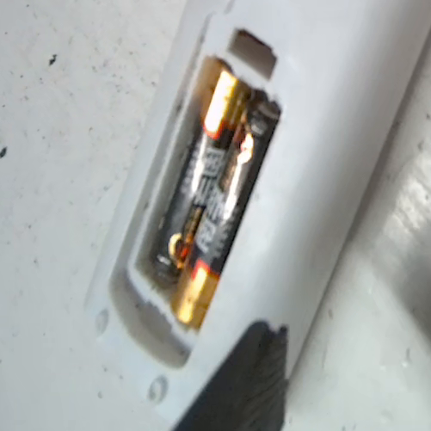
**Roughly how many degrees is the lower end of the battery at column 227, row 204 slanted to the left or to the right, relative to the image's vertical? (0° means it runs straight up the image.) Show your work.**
Ends: lower column 181, row 325; upper column 268, row 98
Result: 21° to the left.

